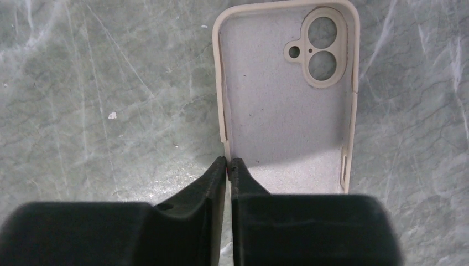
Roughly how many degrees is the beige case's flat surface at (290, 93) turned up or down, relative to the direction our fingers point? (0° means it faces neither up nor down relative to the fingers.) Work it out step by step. Normal (right, down, forward): (0.01, 0.31, -0.95)
Fingers: (0.02, -0.77, 0.64)
Result: up by 32 degrees
